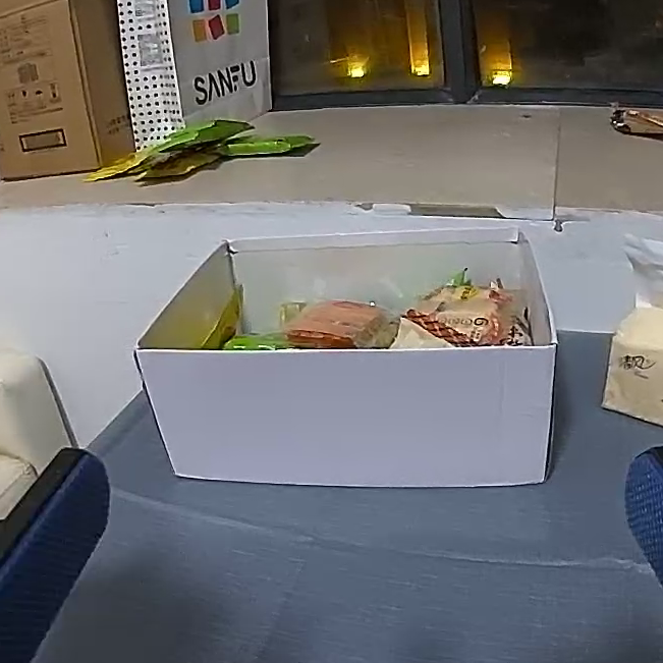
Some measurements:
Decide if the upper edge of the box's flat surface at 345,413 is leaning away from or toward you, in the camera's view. Toward
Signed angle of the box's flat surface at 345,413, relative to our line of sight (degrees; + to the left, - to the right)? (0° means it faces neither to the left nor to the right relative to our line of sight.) 10
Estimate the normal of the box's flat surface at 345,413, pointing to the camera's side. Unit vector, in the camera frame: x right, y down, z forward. [-0.16, 0.51, -0.85]
